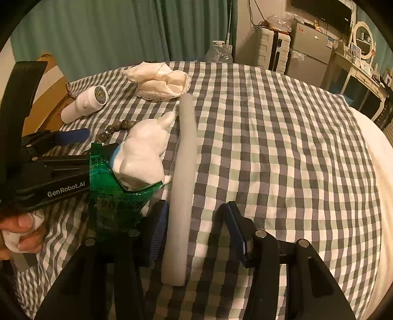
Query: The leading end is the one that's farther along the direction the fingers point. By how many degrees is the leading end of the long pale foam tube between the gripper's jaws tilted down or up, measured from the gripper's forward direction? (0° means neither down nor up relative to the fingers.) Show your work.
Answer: Ends: upper <192, 94>; lower <175, 286>
Axis, lower to upper (right, down, forward): x=0.05, y=-0.85, z=0.52
Fingers: x=0.00, y=-0.22, z=0.98
Result: 46 deg up
